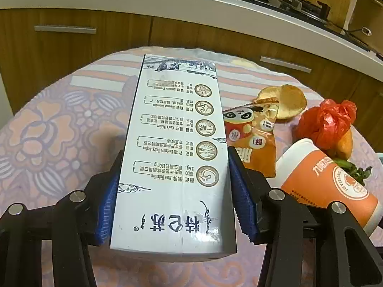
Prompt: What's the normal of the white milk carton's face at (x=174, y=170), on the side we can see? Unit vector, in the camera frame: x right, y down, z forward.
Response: (0.20, -0.52, -0.83)

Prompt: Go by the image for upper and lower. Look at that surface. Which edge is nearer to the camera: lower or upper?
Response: lower

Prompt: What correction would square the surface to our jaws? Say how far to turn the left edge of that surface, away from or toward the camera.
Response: turn it away from the camera by 8°

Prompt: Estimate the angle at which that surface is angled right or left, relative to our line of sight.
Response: right by 9°

